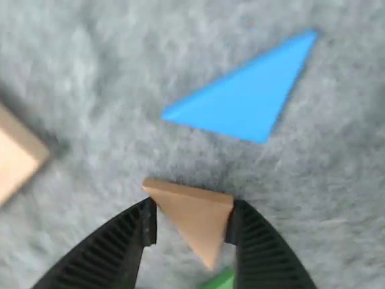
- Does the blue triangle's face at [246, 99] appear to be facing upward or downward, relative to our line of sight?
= down
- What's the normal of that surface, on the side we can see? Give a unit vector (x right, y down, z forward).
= x=-0.02, y=0.44, z=-0.90
